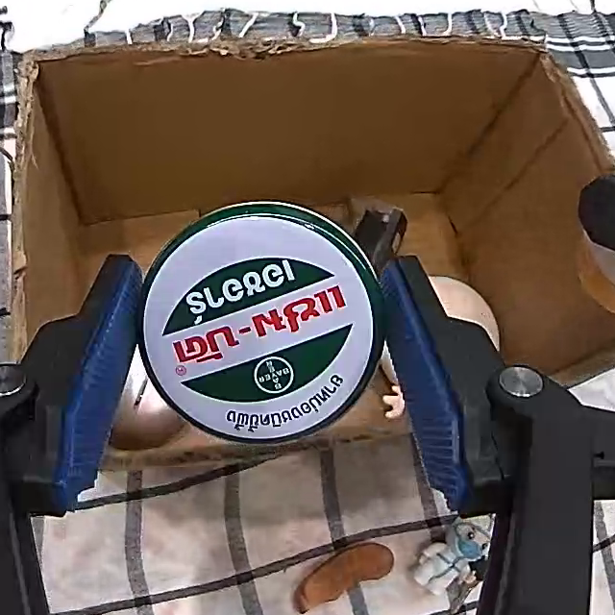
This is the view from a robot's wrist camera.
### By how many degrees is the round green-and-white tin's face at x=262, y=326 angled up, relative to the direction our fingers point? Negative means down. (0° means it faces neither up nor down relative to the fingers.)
25

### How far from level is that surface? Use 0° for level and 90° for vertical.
29 degrees

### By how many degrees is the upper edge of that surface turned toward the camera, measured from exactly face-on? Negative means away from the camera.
11

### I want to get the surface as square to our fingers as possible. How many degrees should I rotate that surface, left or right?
turn it 6 degrees right

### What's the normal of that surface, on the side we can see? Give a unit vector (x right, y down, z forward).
[-0.01, 0.15, -0.99]

